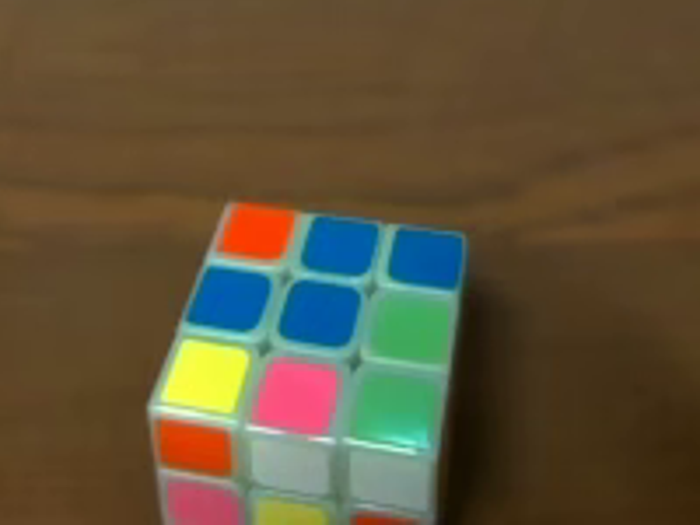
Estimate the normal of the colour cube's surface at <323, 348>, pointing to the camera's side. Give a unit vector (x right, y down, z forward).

x=-0.02, y=-0.65, z=-0.76

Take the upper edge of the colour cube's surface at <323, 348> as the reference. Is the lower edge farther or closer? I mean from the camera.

Closer

